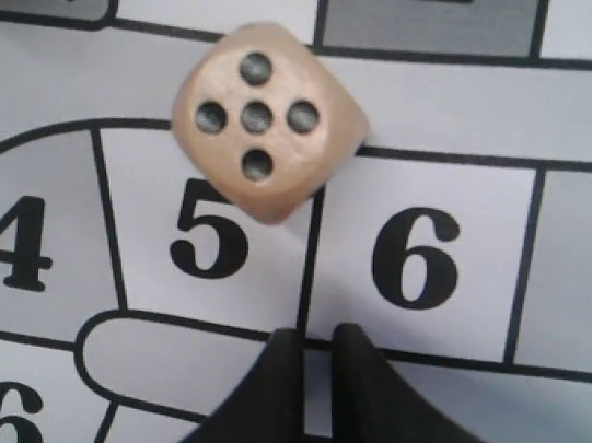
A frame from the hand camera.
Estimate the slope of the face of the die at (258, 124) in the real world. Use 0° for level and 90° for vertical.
0°
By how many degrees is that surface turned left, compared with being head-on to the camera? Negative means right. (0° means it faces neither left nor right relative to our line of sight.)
10
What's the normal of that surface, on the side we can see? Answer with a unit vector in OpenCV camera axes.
x=-0.11, y=0.05, z=-0.99
